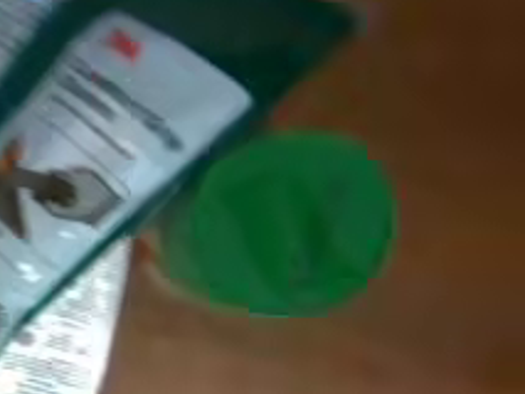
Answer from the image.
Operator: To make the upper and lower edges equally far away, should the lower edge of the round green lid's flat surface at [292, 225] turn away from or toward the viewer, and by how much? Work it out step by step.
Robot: Normal (right, down, forward): (0.39, 0.04, -0.92)
Result: Turn it 5 degrees toward the viewer
